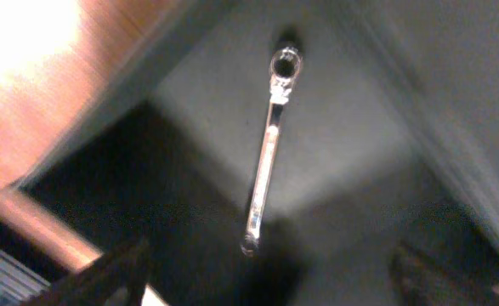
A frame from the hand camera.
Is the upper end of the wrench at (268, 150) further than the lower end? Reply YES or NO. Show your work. Ends: upper (289, 44); lower (247, 256)
Axis, lower to upper (right, down, forward): x=0.13, y=-0.86, z=-0.50
Result: NO
